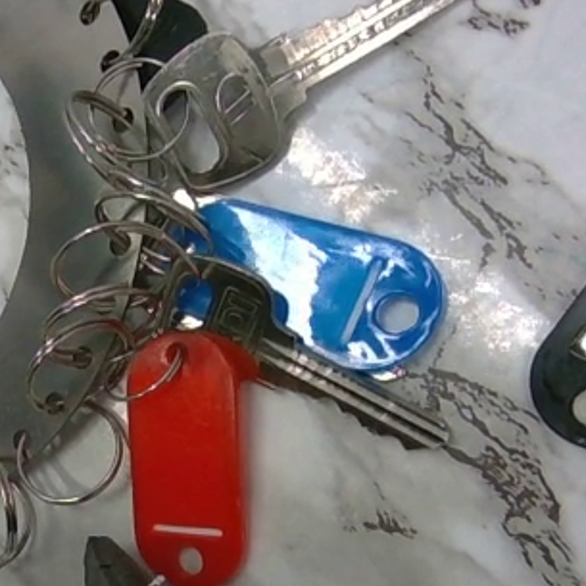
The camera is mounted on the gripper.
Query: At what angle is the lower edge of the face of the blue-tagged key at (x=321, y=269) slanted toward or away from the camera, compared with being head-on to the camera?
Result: toward by 11 deg
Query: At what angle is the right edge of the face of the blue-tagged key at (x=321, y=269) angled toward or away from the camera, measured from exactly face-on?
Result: toward by 12 deg
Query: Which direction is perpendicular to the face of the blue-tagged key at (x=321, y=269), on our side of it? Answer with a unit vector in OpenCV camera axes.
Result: [-0.24, -0.17, -0.96]
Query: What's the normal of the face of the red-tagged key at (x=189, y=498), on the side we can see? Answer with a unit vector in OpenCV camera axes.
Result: [-0.23, 0.00, -0.97]
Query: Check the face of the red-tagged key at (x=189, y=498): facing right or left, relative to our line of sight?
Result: left
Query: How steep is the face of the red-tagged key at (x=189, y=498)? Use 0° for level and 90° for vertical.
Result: 8 deg
